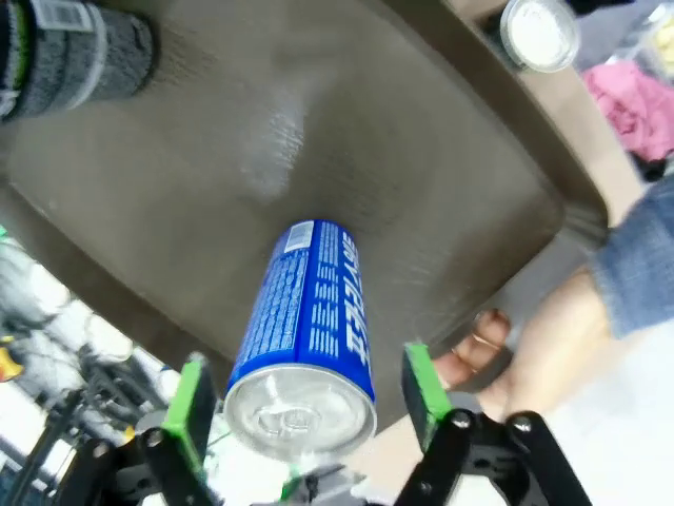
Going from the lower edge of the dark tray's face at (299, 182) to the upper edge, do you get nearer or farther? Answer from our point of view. Nearer.
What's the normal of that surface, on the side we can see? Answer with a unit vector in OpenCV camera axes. x=0.01, y=0.45, z=-0.89
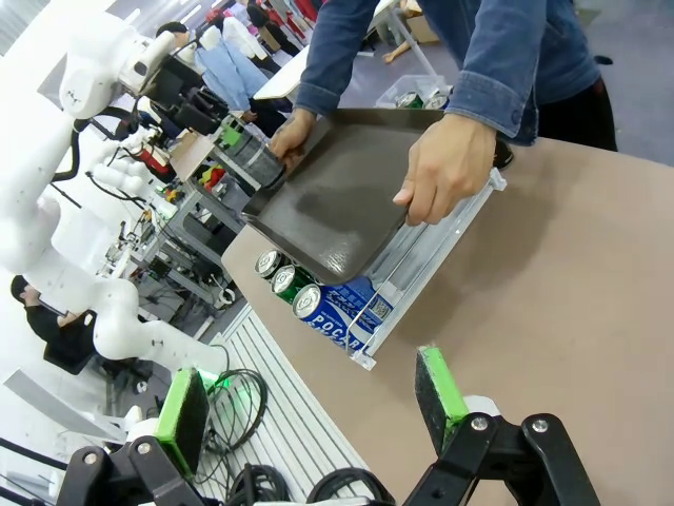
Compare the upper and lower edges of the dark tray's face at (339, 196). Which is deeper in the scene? Upper.
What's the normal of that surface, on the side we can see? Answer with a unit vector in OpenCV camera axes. x=-0.60, y=-0.52, z=-0.61
